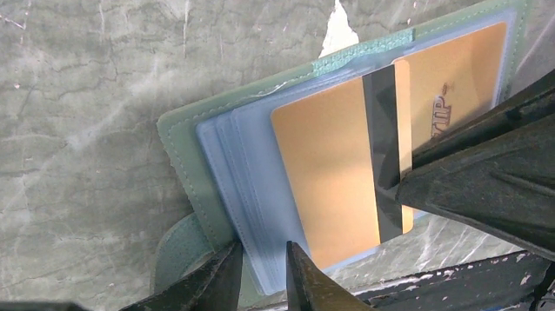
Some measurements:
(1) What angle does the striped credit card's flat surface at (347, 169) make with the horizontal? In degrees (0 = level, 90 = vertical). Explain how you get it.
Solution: Normal (right, down, forward): (0.32, 0.34, -0.88)
Up: (0.38, 0.36, -0.85)
Result: 4°
